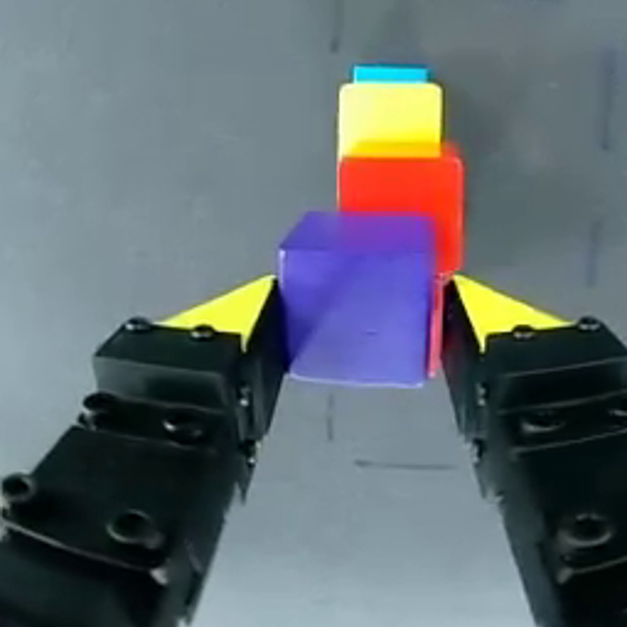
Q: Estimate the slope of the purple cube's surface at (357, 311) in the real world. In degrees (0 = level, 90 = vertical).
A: 4 degrees
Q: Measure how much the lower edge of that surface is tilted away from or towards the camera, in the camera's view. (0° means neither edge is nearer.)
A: Away by 28 degrees
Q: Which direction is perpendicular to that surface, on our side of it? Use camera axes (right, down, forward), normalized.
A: (-0.16, 0.47, -0.87)
